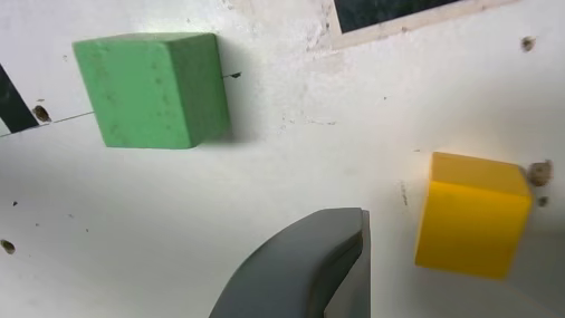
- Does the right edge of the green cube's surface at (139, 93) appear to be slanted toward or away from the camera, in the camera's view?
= toward the camera
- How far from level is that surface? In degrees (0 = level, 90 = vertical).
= 3°
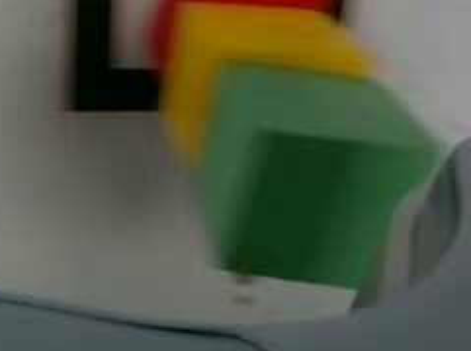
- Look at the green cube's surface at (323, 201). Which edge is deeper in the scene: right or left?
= the right edge
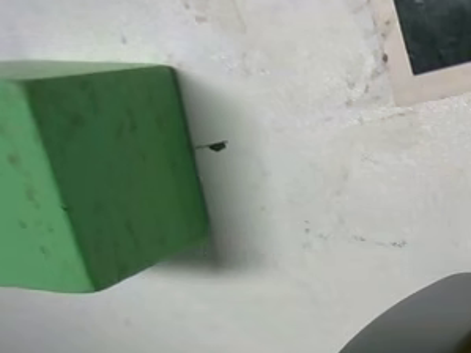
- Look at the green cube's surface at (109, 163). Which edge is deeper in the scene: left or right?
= the right edge
